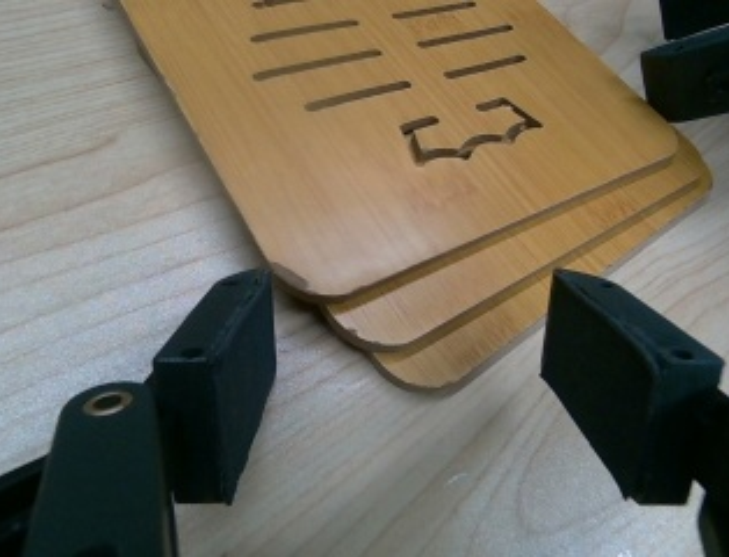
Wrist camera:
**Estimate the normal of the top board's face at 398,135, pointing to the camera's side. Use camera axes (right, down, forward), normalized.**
[0.18, -0.50, -0.85]

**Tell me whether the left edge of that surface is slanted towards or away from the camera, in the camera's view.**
towards

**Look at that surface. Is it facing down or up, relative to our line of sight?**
up

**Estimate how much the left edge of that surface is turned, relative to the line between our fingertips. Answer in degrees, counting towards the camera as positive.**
10

